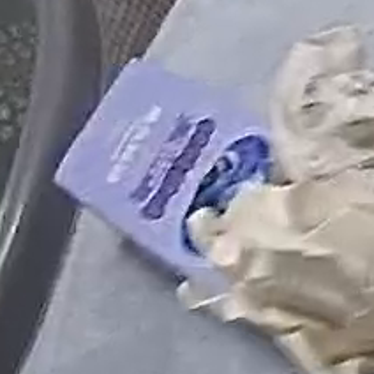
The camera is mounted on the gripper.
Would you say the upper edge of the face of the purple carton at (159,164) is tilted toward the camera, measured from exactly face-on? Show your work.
Normal (right, down, forward): (-0.64, -0.50, -0.59)
Result: No
